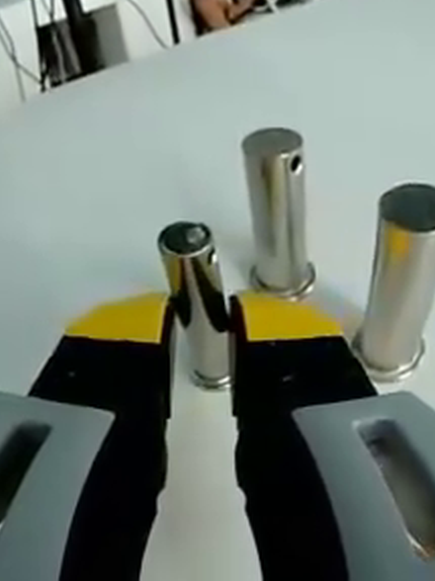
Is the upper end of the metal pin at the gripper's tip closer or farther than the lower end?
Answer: closer
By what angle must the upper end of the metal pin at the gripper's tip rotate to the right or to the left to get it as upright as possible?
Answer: 0 degrees
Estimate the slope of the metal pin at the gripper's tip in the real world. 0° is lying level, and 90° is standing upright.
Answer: 83 degrees
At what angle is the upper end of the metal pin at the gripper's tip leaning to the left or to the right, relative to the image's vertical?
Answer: left by 14 degrees
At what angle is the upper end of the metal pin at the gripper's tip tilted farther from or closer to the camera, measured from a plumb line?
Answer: farther by 7 degrees
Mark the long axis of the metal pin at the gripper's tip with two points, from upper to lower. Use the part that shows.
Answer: [179, 222] and [220, 389]
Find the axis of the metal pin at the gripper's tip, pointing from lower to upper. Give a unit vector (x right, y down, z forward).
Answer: [-0.15, -0.74, -0.65]
